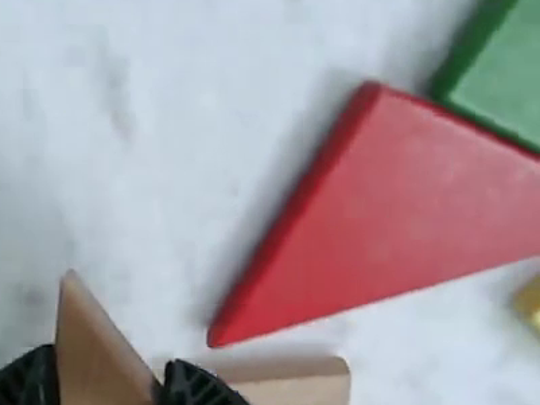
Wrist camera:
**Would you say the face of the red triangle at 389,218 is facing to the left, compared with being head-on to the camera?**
No

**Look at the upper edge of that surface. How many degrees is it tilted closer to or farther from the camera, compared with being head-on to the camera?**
23° closer

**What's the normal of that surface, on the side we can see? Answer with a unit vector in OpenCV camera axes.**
[0.19, 0.34, -0.92]

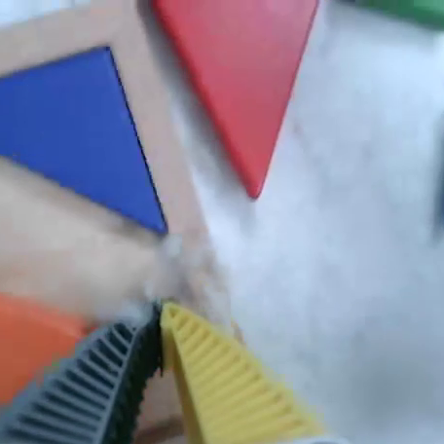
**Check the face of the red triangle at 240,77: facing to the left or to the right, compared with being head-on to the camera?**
Right

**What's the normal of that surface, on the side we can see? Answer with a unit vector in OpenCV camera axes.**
[0.19, 0.06, -0.98]

